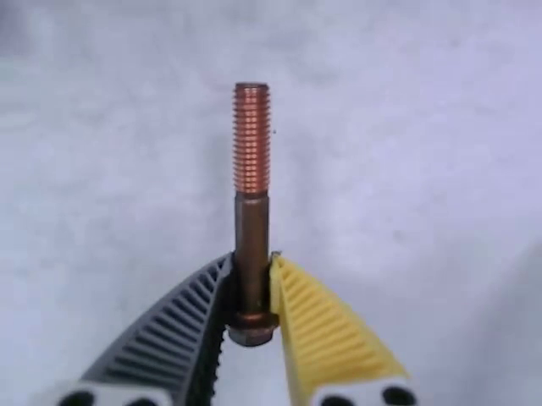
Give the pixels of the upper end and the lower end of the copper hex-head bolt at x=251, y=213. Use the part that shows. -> x=251, y=83 and x=251, y=346
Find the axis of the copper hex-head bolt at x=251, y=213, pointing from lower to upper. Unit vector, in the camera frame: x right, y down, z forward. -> (0.01, -0.97, -0.24)
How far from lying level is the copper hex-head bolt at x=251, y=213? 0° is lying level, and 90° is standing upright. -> 8°
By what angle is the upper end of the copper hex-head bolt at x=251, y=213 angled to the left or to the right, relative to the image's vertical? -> 0°
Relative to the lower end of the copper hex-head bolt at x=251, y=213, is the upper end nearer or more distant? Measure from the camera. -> Nearer
